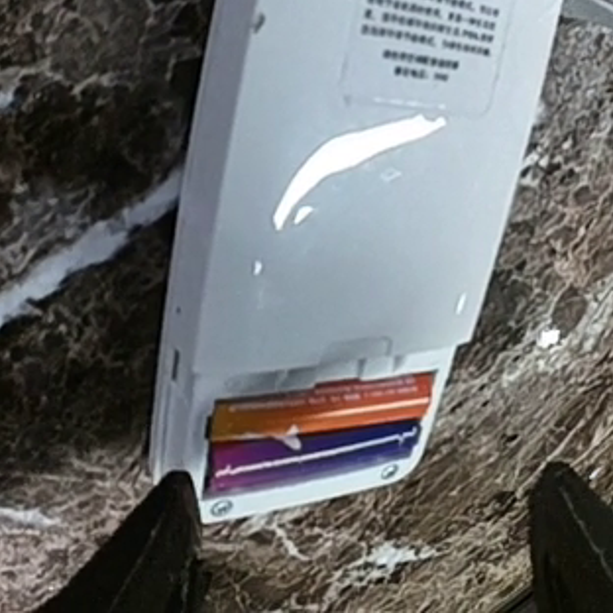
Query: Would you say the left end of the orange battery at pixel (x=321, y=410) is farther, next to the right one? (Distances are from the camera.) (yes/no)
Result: no
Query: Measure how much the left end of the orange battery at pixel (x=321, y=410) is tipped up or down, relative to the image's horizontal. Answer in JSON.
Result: {"direction": "down", "degrees": 8}
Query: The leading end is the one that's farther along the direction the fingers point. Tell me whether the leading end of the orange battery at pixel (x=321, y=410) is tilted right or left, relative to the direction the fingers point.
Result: right
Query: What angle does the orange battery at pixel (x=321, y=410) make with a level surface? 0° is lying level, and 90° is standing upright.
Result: 1°
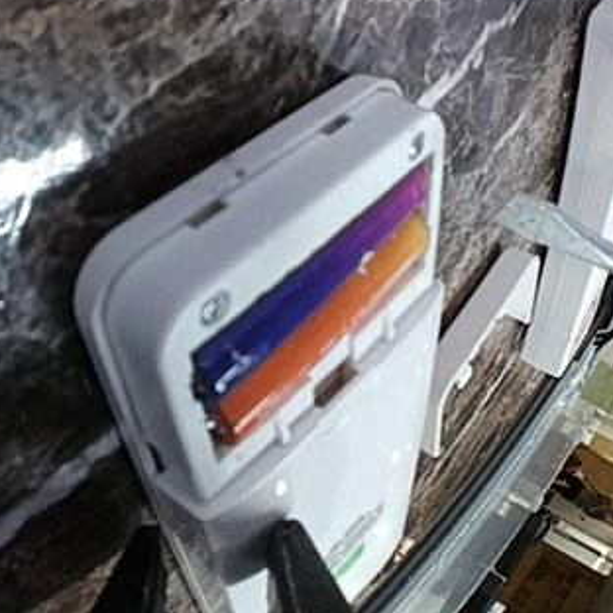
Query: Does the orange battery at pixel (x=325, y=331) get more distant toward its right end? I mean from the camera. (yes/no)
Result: yes
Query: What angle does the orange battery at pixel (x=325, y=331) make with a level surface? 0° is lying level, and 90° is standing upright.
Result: 0°
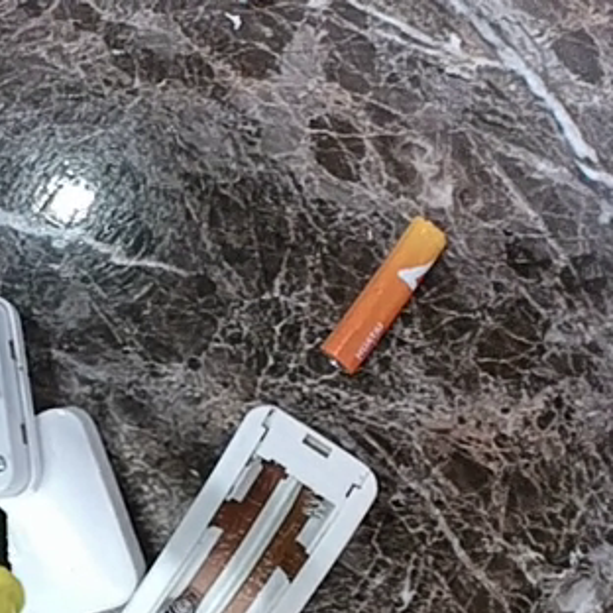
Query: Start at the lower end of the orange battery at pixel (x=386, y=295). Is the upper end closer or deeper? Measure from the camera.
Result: deeper
